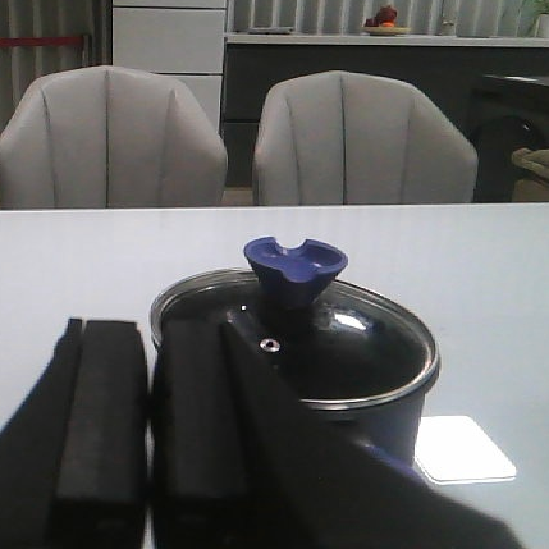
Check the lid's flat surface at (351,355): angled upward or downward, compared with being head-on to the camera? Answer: Upward.
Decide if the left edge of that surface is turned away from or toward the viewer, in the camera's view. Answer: Toward the viewer.
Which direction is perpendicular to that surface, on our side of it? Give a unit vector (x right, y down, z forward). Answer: (0.22, -0.88, -0.42)
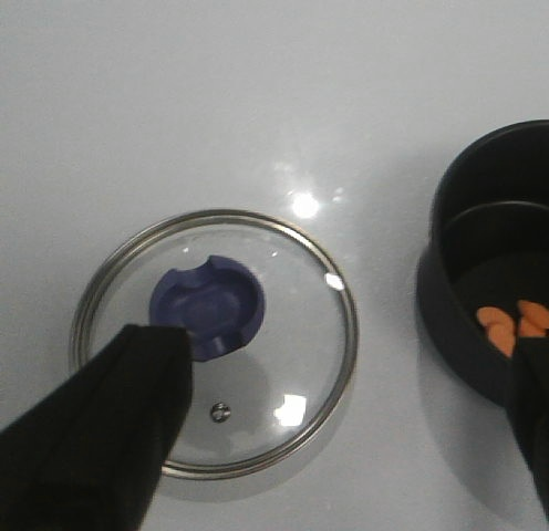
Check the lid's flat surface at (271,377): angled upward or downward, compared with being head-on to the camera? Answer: Upward.
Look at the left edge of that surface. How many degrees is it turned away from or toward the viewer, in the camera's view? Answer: Away from the viewer by 4°.
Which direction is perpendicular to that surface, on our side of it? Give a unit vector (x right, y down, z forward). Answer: (-0.06, -0.40, -0.91)
